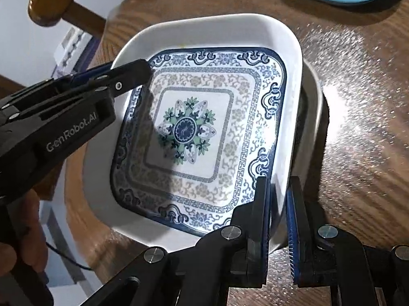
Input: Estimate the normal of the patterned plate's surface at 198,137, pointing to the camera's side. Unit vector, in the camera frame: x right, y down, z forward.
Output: [-0.43, -0.15, -0.89]
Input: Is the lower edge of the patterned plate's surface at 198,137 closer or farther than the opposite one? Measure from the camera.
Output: Closer
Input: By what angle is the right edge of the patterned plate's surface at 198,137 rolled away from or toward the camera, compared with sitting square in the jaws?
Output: Toward by 10°
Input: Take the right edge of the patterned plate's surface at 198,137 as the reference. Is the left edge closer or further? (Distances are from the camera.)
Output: Further
